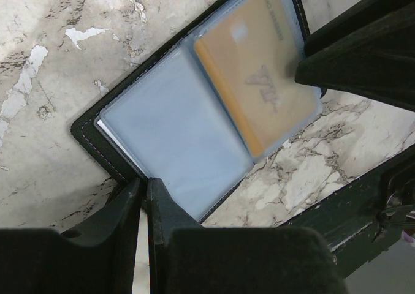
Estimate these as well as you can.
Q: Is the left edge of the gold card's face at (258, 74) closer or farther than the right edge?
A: Closer
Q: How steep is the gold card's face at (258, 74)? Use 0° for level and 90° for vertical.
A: 5 degrees
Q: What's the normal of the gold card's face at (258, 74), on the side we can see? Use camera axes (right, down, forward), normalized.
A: (0.51, 0.26, -0.82)
